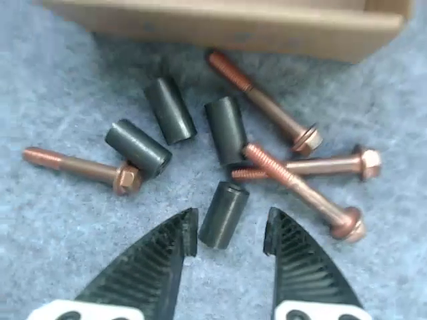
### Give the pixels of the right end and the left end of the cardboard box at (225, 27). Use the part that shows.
(404, 39) and (44, 17)

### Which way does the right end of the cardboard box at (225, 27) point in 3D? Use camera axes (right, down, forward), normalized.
x=0.97, y=0.14, z=-0.20

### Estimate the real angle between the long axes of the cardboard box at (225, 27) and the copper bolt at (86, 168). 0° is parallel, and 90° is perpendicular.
6 degrees.

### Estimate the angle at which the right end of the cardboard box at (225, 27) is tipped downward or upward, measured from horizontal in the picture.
4 degrees down.

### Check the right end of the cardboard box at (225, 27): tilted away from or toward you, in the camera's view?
Toward.

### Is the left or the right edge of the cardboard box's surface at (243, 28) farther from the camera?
Left.

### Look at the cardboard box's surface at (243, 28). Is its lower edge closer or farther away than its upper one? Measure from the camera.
Farther away.

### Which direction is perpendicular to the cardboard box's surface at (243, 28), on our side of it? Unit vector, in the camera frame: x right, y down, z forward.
x=-0.13, y=0.98, z=0.12

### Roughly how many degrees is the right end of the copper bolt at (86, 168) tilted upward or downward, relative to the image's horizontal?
15 degrees down.

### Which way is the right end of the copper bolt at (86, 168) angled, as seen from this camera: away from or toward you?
Toward.

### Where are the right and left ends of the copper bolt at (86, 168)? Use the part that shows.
(141, 183) and (23, 151)

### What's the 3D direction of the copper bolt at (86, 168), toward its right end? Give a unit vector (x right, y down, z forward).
x=0.94, y=0.23, z=-0.25

